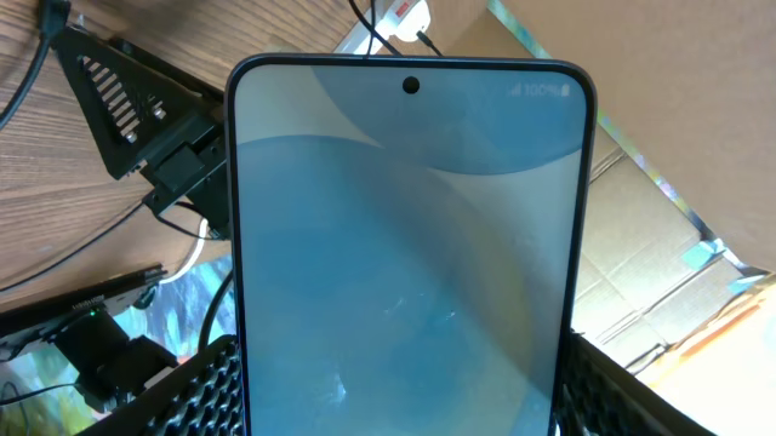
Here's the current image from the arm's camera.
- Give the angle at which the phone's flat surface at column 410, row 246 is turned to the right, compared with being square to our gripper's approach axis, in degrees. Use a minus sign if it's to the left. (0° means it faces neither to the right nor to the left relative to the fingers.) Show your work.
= Normal (right, down, forward): [-0.02, 0.22, -0.98]
Fingers: [0.01, -0.44, 0.90]
Result: -1
